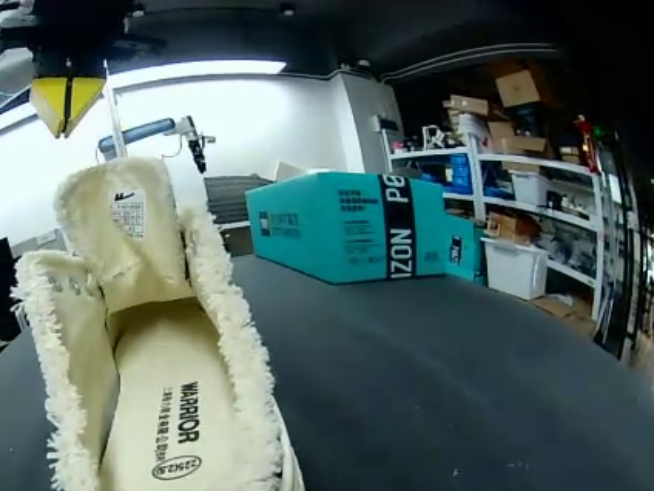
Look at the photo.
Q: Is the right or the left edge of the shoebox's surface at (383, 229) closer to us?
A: Left
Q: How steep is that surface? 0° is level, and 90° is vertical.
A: 89 degrees
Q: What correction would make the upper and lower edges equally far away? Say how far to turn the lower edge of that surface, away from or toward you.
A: Turn it 4 degrees toward me
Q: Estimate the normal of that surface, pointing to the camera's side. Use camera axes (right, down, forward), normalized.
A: x=0.48, y=0.09, z=-0.87
